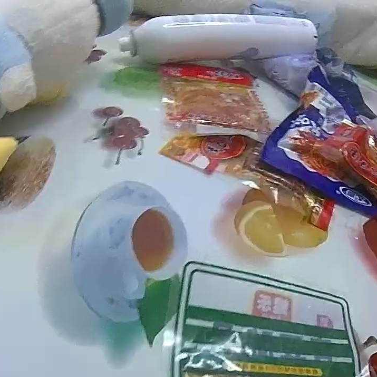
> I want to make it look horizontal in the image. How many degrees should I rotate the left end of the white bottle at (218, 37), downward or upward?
Turn it up by 2 degrees.
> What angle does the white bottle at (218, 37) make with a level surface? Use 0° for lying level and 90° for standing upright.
9 degrees.
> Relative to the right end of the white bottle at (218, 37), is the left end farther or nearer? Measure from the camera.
Nearer.
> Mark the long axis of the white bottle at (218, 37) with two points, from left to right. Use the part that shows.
(119, 45) and (317, 39)
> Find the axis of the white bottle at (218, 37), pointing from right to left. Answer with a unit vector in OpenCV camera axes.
(-0.96, 0.16, -0.22)
